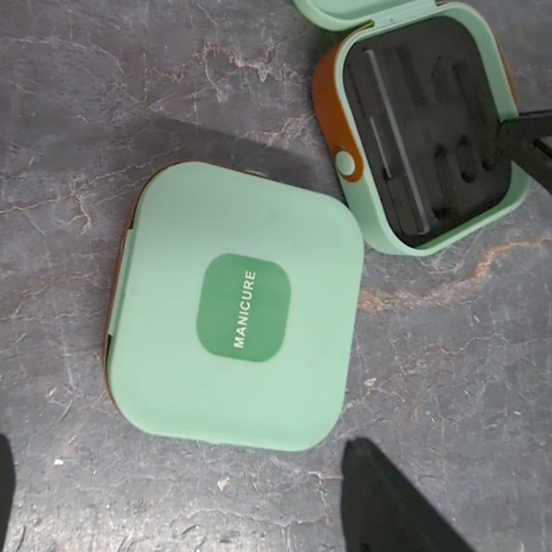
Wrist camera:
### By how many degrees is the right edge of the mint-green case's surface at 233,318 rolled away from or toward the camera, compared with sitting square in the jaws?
Away from the camera by 13°.

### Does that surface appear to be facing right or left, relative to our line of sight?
Right.

